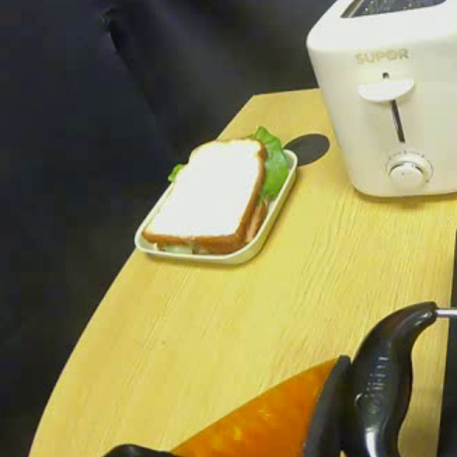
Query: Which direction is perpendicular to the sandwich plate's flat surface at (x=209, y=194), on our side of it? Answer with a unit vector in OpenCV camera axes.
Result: [-0.39, -0.61, -0.70]
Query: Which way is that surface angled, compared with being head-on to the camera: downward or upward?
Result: Up.
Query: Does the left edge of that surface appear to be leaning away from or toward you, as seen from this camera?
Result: Away.
